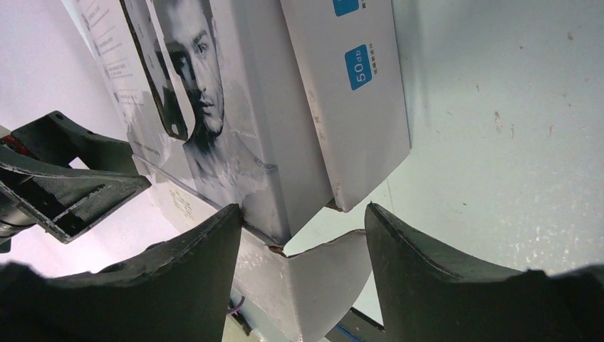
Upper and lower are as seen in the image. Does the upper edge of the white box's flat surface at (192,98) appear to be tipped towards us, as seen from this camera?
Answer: Yep.
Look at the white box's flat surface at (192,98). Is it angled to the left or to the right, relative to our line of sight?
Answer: Left.
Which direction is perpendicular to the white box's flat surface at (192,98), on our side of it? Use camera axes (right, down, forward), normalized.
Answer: (-0.74, 0.35, -0.58)
